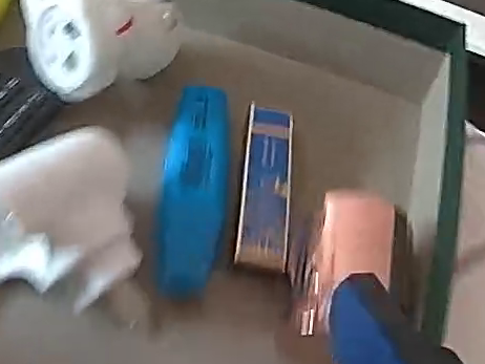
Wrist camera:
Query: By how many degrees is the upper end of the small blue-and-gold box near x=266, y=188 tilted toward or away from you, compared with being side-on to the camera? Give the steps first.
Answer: Ends: upper x=270, y=103; lower x=261, y=273
Axis, lower to upper (right, down, forward): [0.06, -0.80, 0.59]
Result: 37° away.
